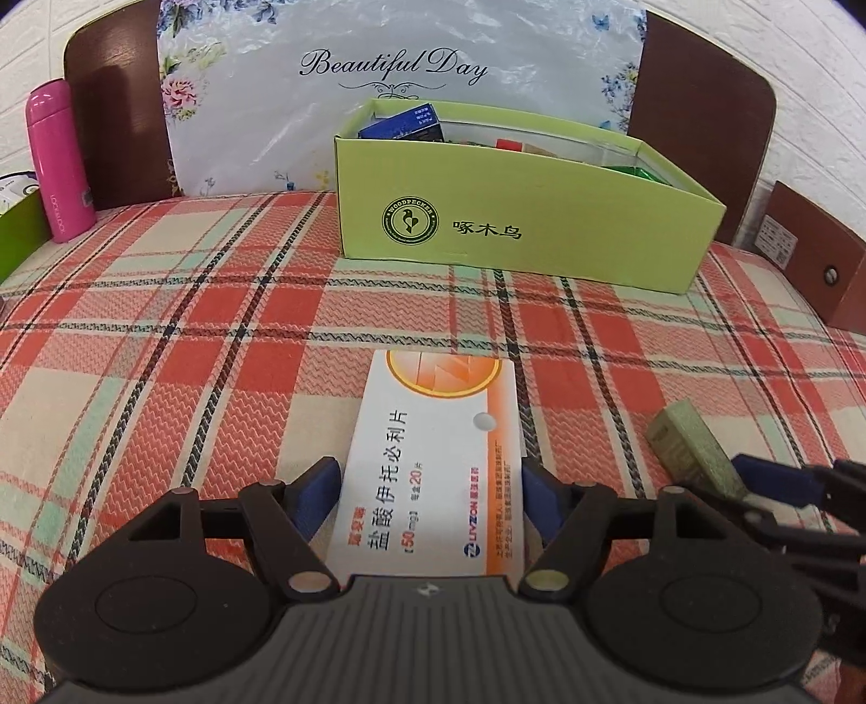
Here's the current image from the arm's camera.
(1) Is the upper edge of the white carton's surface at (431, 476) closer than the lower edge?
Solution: No
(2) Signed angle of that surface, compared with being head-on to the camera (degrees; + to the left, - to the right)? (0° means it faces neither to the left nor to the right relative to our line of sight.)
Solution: -2
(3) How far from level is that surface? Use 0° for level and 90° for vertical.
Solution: 4°
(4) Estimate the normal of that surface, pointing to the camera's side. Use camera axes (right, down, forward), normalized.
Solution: [0.03, -0.70, -0.71]
